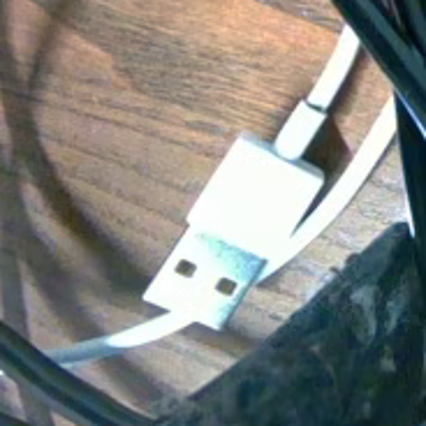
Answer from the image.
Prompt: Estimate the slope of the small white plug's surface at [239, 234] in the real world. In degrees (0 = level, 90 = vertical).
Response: 9 degrees

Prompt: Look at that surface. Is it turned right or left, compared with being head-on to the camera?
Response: left

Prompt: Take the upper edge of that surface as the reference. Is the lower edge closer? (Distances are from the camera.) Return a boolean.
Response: false

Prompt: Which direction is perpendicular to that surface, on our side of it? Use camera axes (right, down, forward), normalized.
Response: [-0.53, 0.21, -0.82]

